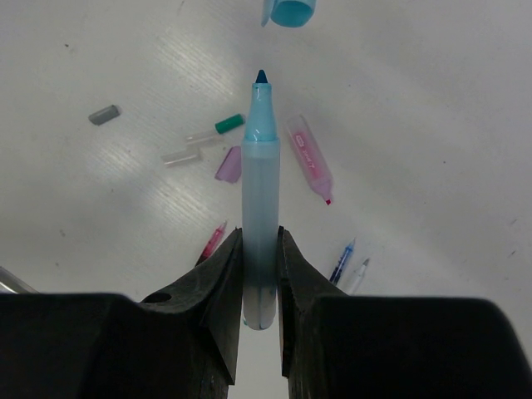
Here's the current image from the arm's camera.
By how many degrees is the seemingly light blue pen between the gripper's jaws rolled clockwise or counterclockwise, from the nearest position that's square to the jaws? 2° CW
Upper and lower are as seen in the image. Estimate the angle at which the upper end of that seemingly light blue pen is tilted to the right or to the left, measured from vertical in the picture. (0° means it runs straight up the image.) 1° right
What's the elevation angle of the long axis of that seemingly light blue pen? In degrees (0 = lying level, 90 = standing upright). 9°
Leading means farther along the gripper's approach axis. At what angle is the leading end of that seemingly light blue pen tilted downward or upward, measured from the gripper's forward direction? 55° up
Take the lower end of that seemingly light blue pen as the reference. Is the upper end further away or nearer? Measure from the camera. nearer
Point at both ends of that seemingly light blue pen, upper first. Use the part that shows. (262,70) and (259,329)
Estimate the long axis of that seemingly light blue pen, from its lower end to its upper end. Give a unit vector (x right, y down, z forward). [0.01, -0.97, -0.26]
